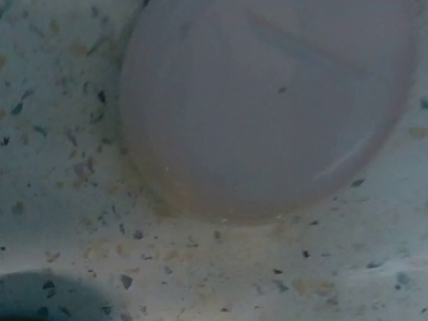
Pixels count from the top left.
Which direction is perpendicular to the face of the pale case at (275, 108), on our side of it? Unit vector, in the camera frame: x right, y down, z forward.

[0.29, 0.02, -0.96]

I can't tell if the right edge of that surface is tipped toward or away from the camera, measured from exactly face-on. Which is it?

Away.

